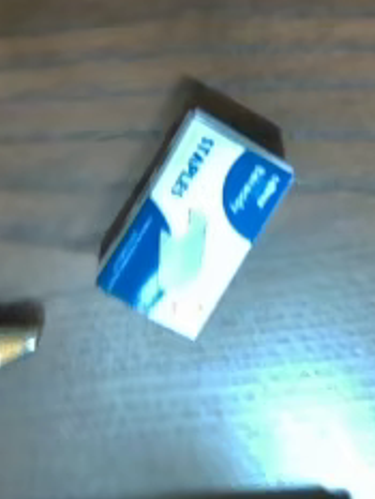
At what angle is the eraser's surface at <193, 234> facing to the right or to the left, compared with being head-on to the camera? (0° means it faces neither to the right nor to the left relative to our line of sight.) right by 3 degrees
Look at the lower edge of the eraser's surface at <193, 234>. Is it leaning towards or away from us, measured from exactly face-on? away
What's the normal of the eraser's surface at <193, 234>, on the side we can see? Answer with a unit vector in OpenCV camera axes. (0.03, 0.35, -0.94)
